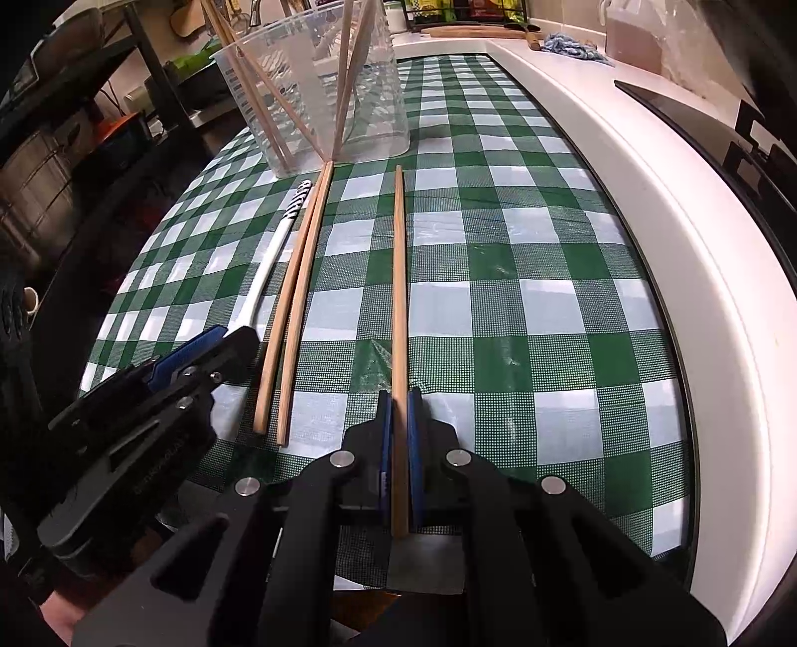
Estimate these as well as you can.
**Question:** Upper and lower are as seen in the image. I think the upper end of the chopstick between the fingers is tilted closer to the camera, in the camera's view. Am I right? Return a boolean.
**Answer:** False

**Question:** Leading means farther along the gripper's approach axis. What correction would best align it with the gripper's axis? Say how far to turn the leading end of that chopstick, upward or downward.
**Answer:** Turn it down by 43 degrees.

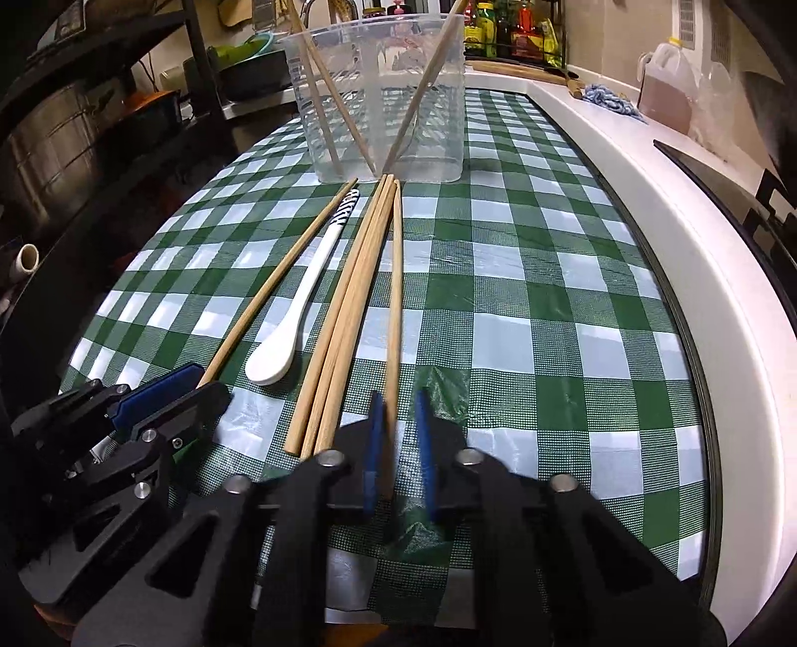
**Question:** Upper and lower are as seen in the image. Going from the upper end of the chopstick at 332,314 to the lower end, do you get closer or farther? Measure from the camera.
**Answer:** Closer.

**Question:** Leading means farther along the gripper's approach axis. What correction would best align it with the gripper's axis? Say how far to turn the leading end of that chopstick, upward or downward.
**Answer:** Turn it down by 39 degrees.

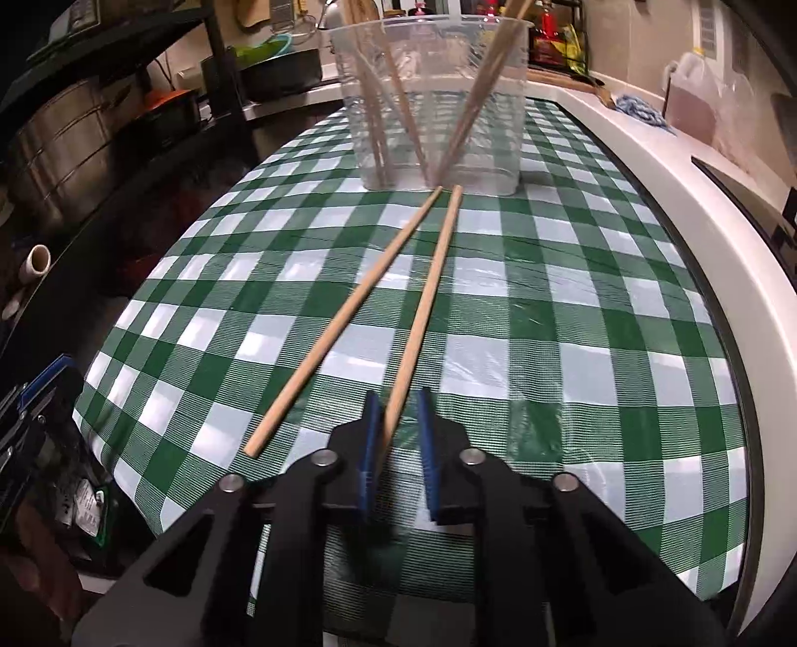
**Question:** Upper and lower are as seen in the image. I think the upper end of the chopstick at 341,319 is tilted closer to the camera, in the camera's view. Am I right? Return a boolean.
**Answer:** False

